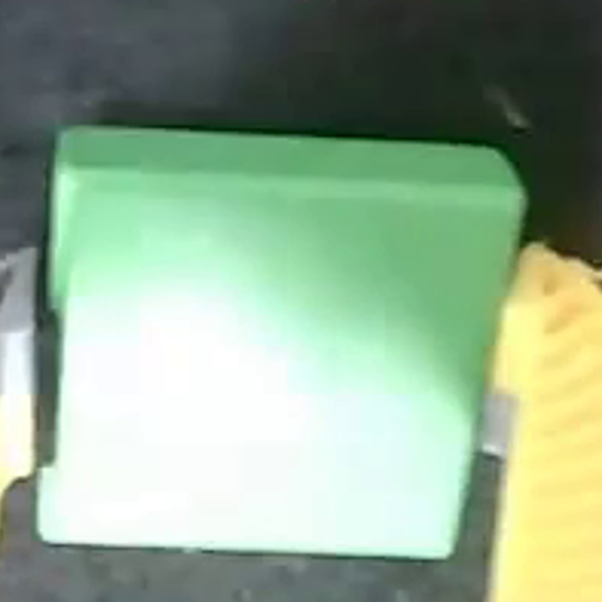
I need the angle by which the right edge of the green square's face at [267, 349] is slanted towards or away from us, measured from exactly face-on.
2° away from us.
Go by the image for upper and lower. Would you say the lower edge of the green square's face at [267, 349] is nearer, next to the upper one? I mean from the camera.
No.
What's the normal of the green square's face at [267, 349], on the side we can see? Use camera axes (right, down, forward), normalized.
(0.05, 0.49, -0.87)
